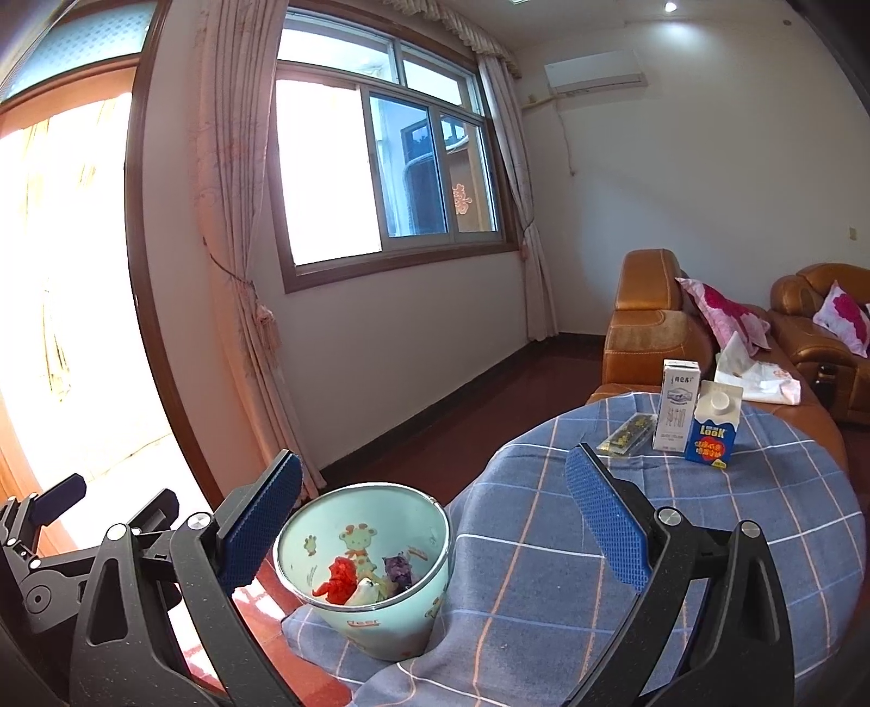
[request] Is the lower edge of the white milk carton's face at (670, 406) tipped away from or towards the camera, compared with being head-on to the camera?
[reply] Away
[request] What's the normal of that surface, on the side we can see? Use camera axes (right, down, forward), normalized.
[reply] [-0.59, 0.30, -0.75]
